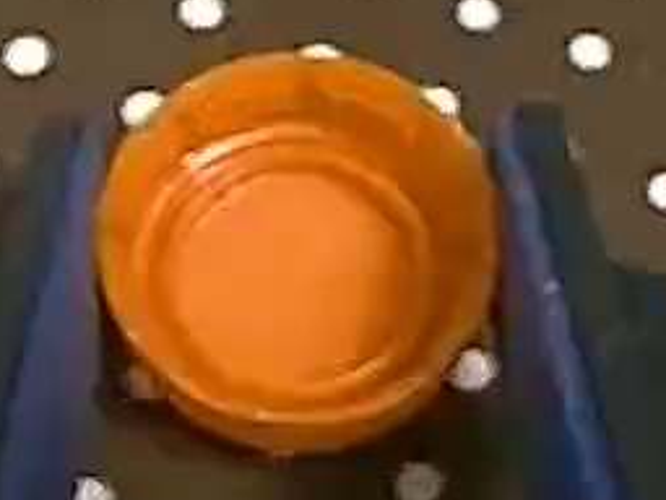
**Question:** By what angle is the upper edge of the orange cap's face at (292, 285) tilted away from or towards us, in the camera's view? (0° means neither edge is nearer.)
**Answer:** 3° towards

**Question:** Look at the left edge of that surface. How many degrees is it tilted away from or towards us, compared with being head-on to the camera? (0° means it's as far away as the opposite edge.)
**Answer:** 2° away

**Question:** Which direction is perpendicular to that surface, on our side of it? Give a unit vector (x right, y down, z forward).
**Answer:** (0.00, 0.03, -1.00)

